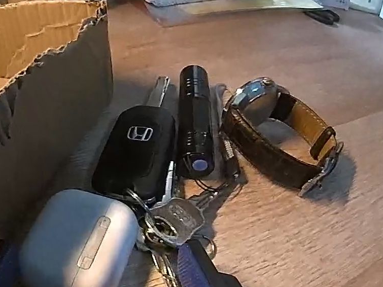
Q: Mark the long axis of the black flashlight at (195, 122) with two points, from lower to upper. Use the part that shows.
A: (197, 179) and (191, 65)
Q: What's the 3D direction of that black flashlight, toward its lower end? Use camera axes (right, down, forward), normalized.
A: [0.01, 0.73, -0.68]
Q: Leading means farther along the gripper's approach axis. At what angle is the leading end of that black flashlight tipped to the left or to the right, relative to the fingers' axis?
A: to the right by 13°
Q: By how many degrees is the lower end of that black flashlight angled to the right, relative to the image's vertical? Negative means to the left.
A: 3
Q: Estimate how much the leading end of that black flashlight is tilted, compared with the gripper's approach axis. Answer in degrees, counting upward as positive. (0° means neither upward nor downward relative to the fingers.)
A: 37
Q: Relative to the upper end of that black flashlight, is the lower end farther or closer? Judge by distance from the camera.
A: closer
